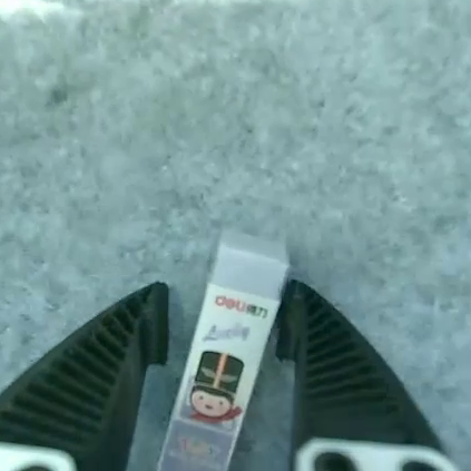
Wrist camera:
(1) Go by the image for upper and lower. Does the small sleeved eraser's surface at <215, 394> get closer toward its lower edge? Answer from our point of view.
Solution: no
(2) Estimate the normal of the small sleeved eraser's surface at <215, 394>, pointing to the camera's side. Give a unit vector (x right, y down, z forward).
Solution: (-0.01, 0.27, -0.96)
